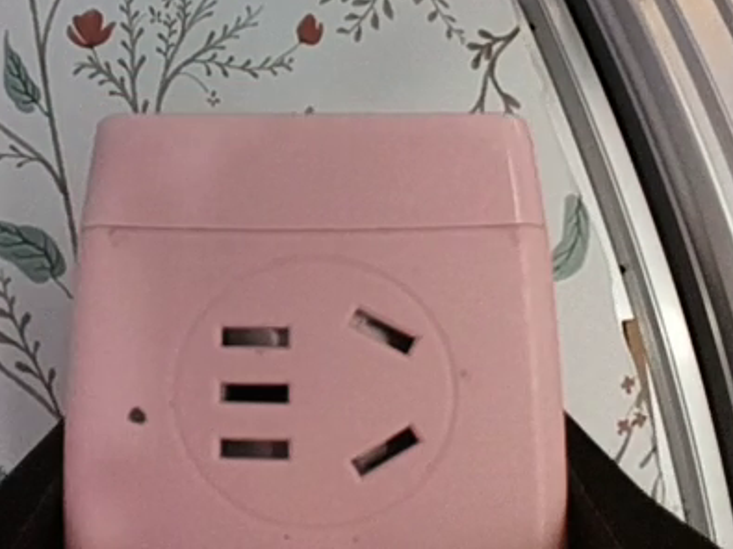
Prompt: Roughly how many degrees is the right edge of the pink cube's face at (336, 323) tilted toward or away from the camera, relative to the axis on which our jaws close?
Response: 0°

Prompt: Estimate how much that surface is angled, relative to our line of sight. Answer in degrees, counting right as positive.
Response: 2

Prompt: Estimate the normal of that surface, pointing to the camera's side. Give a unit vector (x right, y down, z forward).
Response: [0.08, -0.19, -0.98]

